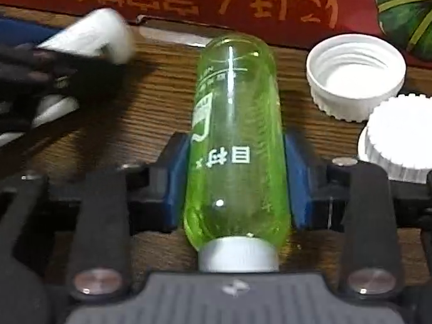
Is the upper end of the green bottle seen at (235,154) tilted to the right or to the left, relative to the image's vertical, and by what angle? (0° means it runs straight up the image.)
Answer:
0 deg
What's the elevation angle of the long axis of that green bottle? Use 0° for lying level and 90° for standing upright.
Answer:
2 deg
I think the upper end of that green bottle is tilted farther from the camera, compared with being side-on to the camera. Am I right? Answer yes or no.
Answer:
yes
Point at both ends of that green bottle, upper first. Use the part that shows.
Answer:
(235,34) and (235,272)
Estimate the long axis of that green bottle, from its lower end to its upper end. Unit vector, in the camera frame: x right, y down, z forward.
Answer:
(0.03, -0.80, 0.60)
